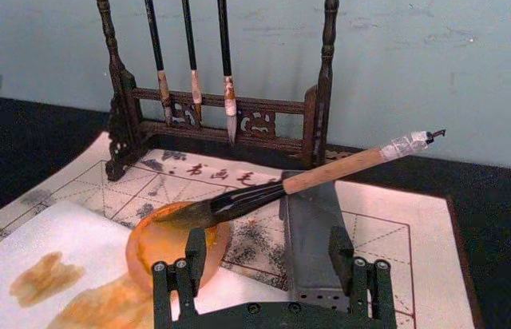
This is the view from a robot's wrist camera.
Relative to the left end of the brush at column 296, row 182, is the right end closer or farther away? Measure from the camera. Closer.
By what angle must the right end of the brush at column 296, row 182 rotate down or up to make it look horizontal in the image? Turn it down by 19°.
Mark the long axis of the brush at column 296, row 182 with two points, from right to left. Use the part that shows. column 445, row 132 and column 157, row 229
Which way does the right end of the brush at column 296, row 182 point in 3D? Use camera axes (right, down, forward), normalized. x=0.85, y=-0.33, z=-0.40
